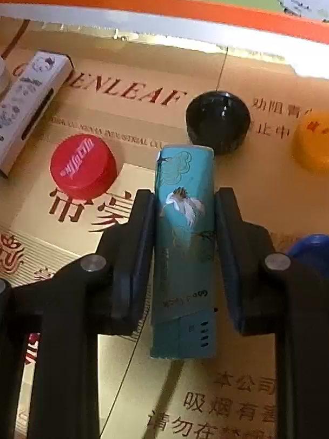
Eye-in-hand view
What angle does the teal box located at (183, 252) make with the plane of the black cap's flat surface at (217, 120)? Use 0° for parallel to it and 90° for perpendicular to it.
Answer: 9°
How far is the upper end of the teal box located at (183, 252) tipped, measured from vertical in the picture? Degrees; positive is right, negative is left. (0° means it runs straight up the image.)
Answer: 0
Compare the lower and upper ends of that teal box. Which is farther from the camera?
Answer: upper
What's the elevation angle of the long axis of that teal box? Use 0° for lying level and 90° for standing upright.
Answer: 1°
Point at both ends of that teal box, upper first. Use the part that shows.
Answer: (183, 144) and (185, 359)
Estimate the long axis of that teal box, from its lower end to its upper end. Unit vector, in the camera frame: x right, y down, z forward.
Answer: x=0.02, y=-0.94, z=0.33
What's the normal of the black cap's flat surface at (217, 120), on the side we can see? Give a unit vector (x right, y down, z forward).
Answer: x=-0.16, y=-0.18, z=-0.97
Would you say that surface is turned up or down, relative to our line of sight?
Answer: up
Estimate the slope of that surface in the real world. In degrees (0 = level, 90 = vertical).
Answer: 9°
